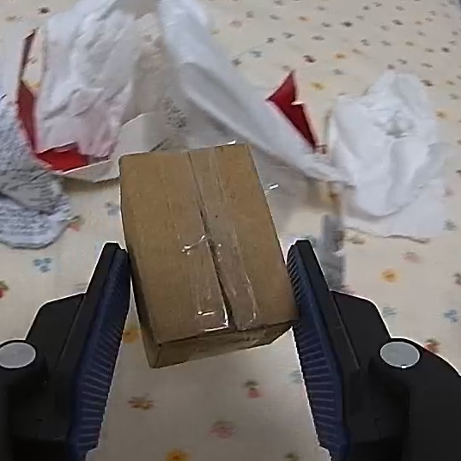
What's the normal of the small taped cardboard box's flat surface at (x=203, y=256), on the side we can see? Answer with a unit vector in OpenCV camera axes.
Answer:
[0.12, -0.45, -0.89]
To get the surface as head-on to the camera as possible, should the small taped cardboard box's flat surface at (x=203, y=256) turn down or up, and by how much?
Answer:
turn it down by 24 degrees
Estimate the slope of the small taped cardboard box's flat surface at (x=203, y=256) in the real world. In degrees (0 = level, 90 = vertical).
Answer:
12 degrees
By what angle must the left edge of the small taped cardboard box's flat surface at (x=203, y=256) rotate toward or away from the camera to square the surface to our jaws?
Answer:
turn it away from the camera by 3 degrees
